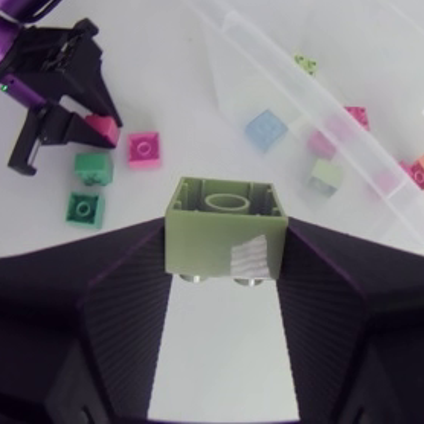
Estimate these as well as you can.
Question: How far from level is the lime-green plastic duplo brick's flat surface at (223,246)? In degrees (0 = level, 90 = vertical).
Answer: 35 degrees

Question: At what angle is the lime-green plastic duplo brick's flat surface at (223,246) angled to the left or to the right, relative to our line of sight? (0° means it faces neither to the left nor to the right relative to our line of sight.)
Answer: to the left by 2 degrees

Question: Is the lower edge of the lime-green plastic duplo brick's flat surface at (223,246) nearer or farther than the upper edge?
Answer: farther

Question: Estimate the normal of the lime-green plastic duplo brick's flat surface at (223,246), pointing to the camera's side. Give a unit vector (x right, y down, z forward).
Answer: x=-0.07, y=0.32, z=-0.95

